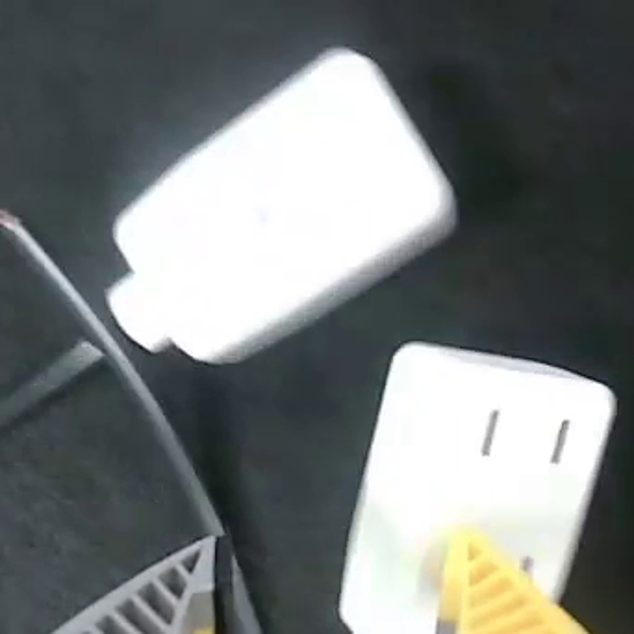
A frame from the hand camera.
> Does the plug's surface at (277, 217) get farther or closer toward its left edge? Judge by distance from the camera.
farther
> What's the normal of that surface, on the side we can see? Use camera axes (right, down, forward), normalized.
[-0.21, -0.05, -0.98]
